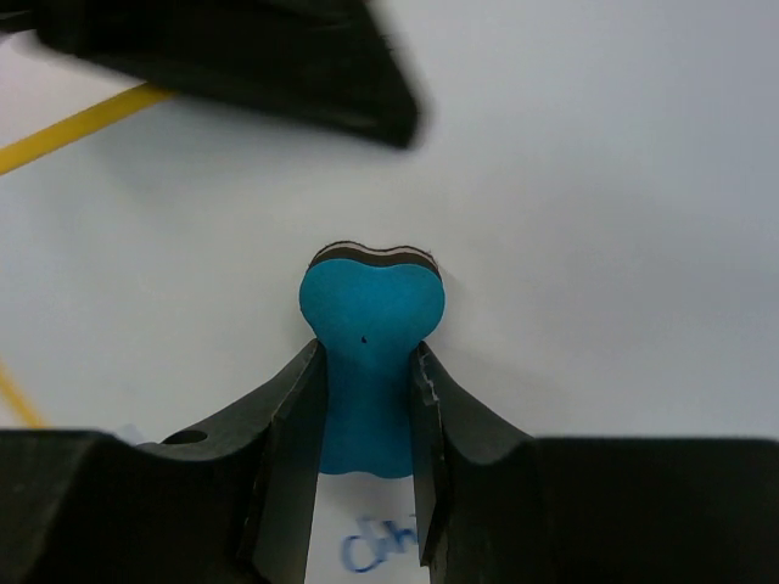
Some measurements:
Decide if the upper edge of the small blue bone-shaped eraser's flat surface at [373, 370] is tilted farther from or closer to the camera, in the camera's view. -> Closer
